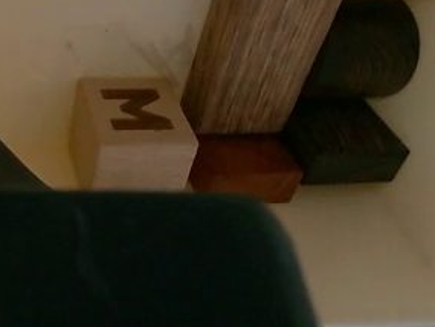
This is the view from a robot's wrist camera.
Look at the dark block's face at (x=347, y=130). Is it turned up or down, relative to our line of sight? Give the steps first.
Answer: Normal (right, down, forward): [0.28, -0.46, -0.84]
Result: Up
